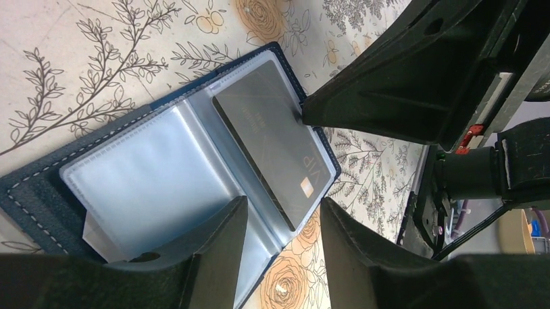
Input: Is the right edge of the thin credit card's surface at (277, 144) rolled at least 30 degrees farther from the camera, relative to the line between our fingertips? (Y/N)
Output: Y
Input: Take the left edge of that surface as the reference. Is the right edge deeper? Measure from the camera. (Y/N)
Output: Y
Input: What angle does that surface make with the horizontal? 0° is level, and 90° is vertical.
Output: 1 degree.
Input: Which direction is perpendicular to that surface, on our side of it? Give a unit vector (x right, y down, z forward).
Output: (0.67, -0.15, -0.72)
